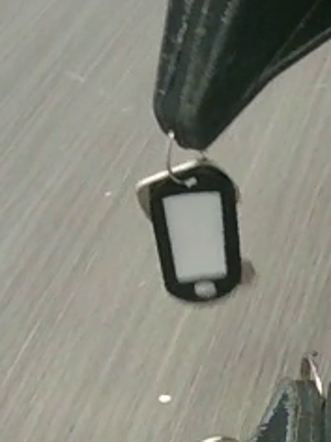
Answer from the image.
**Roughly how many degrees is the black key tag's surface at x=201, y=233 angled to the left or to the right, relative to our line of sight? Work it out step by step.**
Normal (right, down, forward): (-0.05, 0.17, -0.98)
Result: 0°

